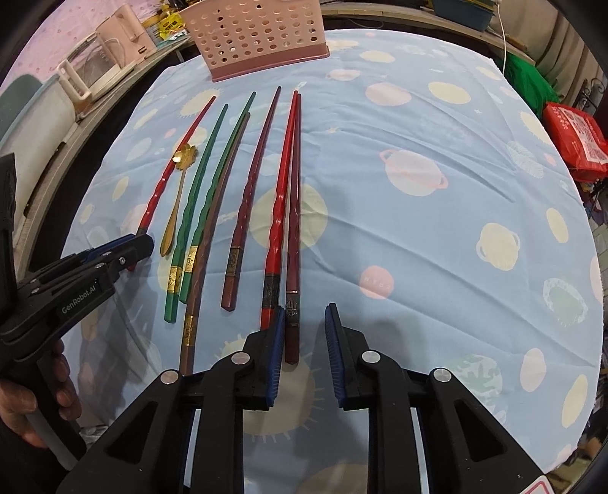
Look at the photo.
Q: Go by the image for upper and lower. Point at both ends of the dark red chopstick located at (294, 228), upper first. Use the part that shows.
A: (298, 93) and (292, 364)
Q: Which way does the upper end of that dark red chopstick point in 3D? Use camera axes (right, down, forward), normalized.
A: x=0.00, y=-0.91, z=0.40
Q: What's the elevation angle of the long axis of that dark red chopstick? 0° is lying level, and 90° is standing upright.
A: 0°
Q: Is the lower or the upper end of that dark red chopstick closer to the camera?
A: lower
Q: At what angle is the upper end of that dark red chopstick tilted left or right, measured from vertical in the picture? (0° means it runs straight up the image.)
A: 1° right
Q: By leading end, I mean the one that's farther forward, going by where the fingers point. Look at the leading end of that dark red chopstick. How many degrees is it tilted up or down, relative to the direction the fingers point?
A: 53° up
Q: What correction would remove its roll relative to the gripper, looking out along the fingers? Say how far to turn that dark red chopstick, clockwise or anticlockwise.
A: 0°
